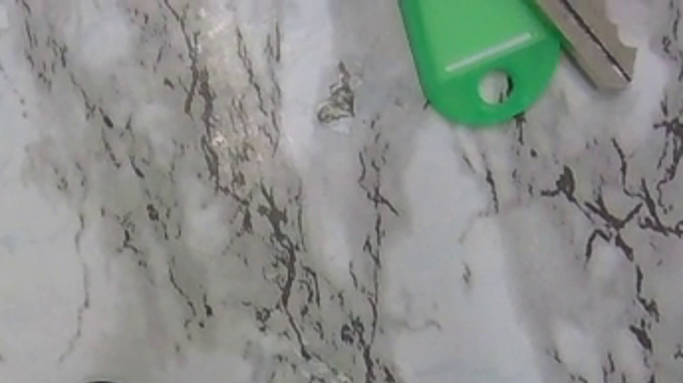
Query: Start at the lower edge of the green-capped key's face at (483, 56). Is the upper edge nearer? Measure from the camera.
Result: No.
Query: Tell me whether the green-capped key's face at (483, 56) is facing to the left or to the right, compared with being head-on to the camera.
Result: To the right.
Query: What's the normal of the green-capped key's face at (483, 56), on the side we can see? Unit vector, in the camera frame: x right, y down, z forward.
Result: [0.18, -0.09, -0.98]
